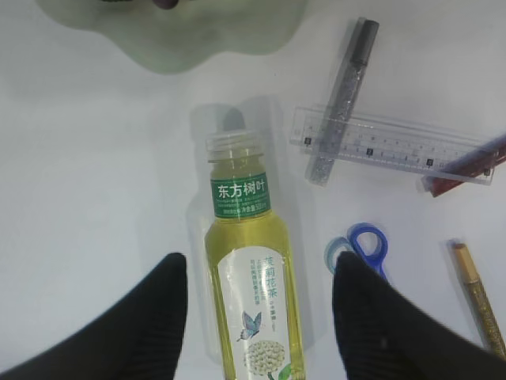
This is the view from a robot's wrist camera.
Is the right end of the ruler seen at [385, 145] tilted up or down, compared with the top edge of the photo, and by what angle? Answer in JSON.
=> {"direction": "down", "degrees": 10}
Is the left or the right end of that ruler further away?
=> right
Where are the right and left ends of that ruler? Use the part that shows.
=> [496, 165] and [292, 128]
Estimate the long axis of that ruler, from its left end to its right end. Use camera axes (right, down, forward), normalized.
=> x=0.98, y=0.15, z=0.13
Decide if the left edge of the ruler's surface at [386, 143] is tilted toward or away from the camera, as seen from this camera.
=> toward
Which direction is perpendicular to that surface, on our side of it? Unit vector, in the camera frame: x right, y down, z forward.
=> x=0.10, y=0.16, z=-0.98
